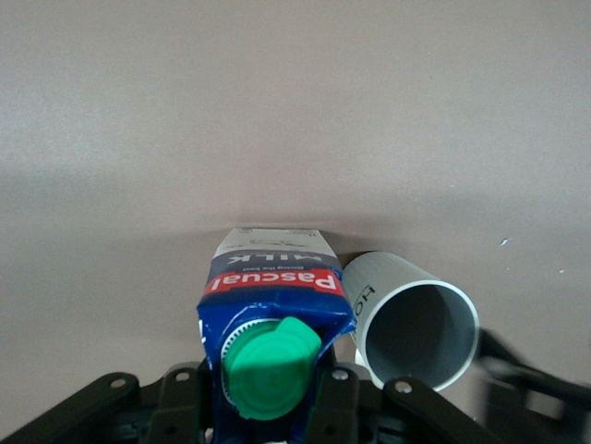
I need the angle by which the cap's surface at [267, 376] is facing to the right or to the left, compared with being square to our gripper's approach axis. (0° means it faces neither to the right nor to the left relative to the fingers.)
8 deg right
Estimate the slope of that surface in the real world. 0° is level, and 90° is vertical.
8 deg
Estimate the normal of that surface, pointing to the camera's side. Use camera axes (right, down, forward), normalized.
[0.13, 0.01, -0.99]
